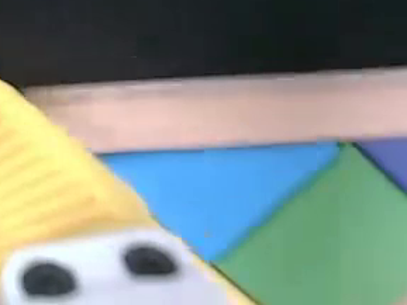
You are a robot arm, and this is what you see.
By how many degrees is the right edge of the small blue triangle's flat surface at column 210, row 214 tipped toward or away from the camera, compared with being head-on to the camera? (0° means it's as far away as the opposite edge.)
away from the camera by 25 degrees
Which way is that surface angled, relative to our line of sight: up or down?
down
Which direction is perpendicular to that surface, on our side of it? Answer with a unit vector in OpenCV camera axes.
[0.39, 0.37, -0.84]
